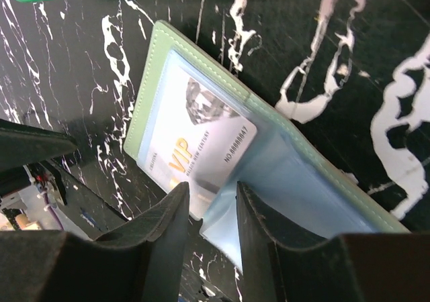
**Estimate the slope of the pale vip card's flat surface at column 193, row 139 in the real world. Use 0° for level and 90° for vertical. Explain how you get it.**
Normal (right, down, forward): (-0.59, 0.42, -0.70)
Up: (-0.61, 0.42, -0.68)
Result: 2 degrees

